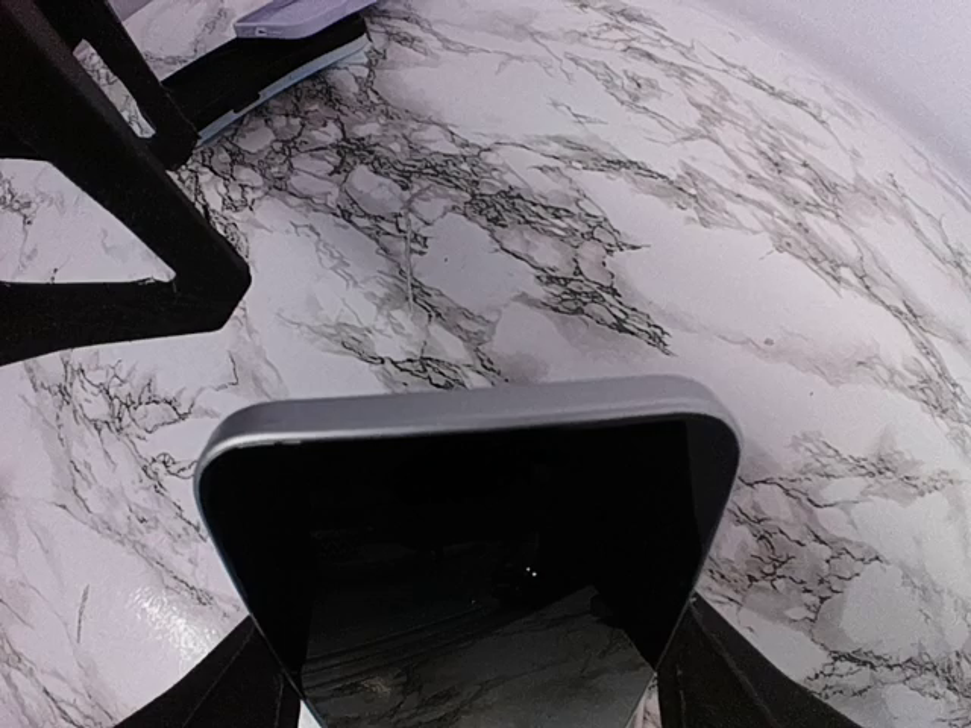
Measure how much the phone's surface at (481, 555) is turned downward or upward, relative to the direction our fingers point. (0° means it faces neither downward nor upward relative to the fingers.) 1 degree upward
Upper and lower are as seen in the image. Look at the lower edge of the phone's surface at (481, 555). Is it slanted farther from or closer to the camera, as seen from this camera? farther from the camera
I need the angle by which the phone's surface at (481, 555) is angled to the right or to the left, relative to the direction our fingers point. 5 degrees to the right
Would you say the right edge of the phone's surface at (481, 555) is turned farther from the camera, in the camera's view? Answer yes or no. yes
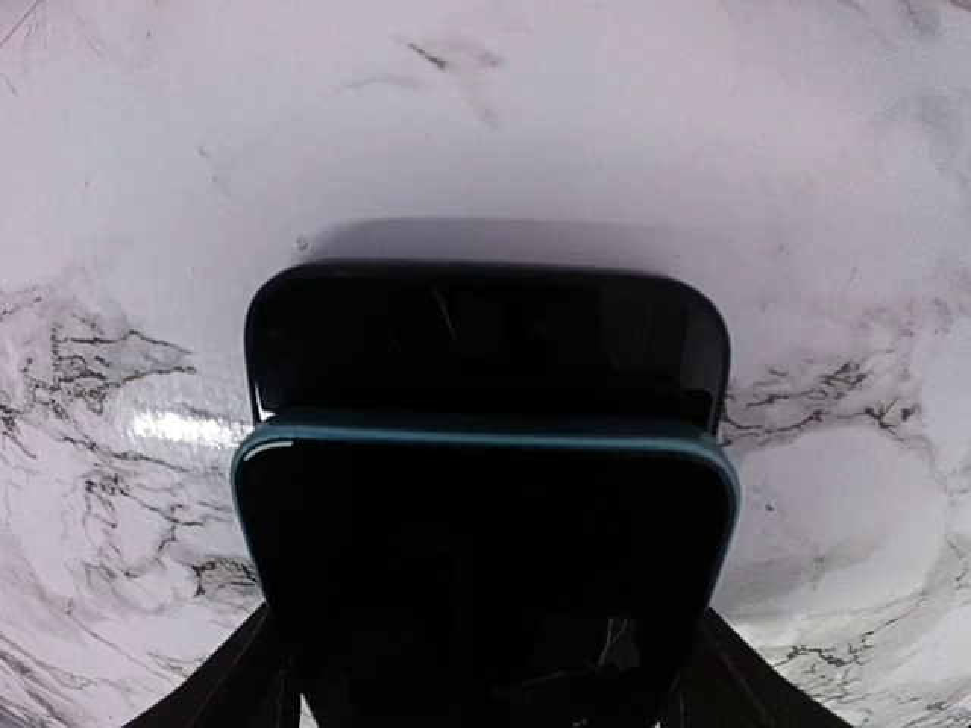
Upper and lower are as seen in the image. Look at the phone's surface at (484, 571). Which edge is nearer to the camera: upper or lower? the upper edge
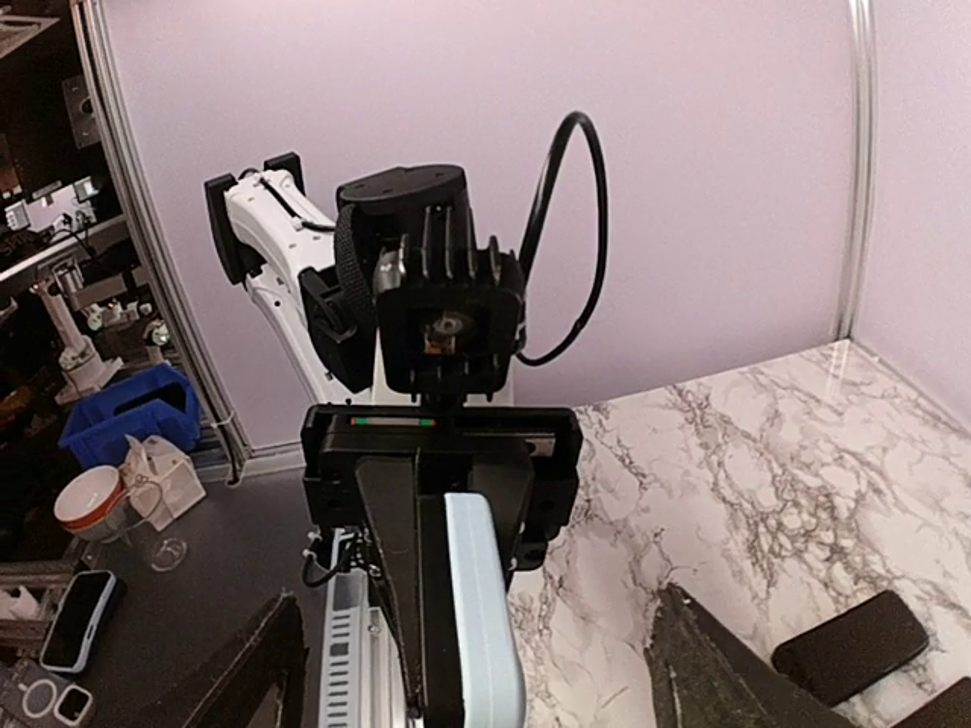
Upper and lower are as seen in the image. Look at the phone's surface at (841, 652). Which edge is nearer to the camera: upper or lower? the lower edge
